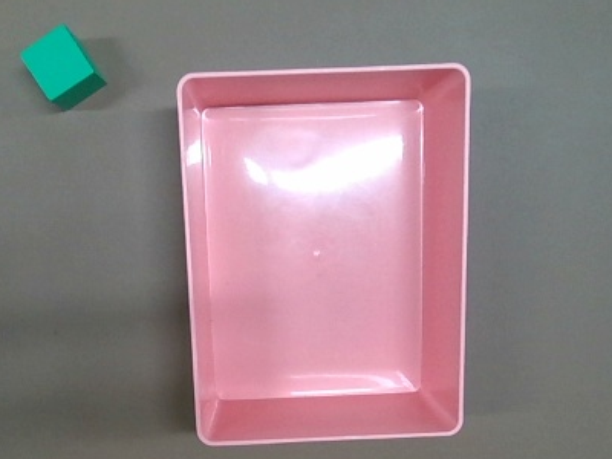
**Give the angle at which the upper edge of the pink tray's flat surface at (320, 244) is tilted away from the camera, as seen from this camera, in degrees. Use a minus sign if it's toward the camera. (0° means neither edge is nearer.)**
-4

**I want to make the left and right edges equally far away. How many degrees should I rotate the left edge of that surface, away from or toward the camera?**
Turn it away from the camera by 5°.

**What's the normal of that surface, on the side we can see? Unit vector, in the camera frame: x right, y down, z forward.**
x=0.07, y=0.04, z=-1.00

